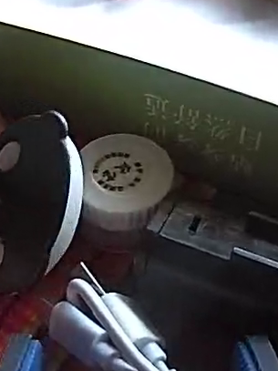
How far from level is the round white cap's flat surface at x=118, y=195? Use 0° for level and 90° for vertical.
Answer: 3 degrees
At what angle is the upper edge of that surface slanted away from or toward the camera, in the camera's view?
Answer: away by 37 degrees
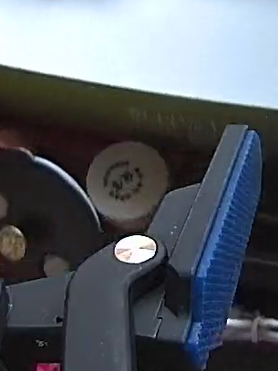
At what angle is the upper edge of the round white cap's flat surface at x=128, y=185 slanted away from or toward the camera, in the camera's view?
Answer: away by 25 degrees
